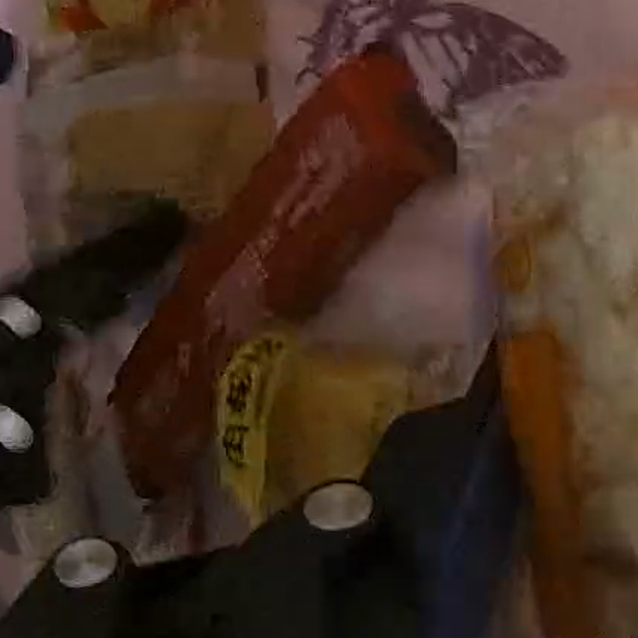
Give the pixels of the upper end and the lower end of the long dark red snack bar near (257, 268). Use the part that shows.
(424, 80) and (104, 463)
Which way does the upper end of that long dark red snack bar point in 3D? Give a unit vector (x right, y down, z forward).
[0.56, -0.59, -0.58]
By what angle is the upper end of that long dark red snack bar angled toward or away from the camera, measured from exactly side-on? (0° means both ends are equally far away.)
toward the camera by 39°
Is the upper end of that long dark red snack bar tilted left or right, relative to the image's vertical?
right
